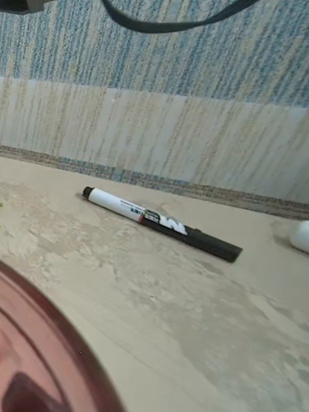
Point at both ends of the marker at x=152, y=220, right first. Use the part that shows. x=237, y=256 and x=83, y=190
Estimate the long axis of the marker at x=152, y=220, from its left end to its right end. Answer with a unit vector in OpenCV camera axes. x=0.89, y=0.43, z=-0.16
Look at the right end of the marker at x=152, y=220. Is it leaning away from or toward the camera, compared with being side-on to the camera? toward the camera
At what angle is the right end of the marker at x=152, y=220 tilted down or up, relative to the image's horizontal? down by 23 deg
